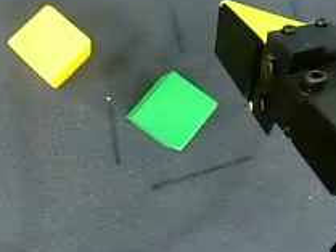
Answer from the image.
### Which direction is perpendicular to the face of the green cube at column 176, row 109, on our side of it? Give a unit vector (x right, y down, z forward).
(0.19, 0.02, -0.98)

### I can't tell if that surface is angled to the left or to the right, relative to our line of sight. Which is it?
Right.

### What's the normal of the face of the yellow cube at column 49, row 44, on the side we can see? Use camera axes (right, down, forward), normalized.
(0.19, 0.01, -0.98)

